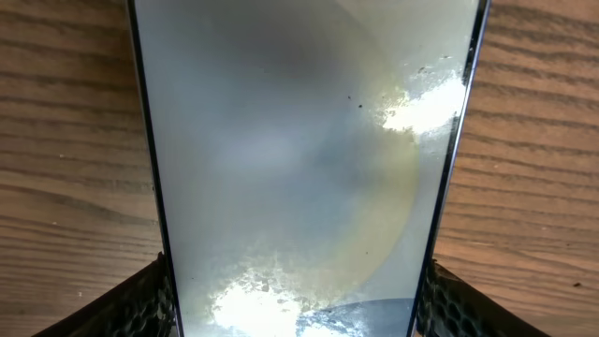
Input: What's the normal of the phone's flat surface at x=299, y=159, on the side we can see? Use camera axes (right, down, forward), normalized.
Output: x=0.00, y=0.36, z=-0.93
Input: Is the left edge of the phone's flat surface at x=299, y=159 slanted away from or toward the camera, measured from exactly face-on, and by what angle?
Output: 0°
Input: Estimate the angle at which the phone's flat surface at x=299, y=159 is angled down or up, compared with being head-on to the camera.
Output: 20° down
